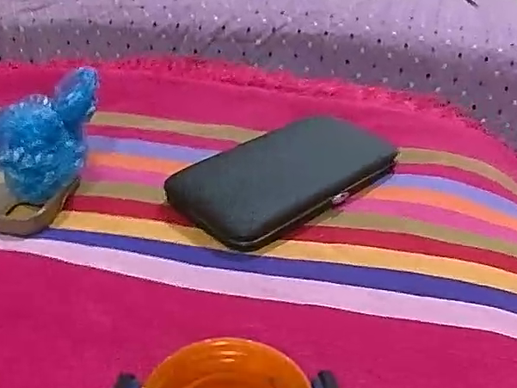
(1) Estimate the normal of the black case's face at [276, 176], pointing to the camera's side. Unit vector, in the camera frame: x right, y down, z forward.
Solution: (0.03, -0.81, -0.58)
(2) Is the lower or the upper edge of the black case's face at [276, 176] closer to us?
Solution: Lower
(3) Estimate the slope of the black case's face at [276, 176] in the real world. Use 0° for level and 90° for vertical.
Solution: 4 degrees
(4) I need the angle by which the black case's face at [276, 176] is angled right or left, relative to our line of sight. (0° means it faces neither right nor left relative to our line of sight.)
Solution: Right by 5 degrees
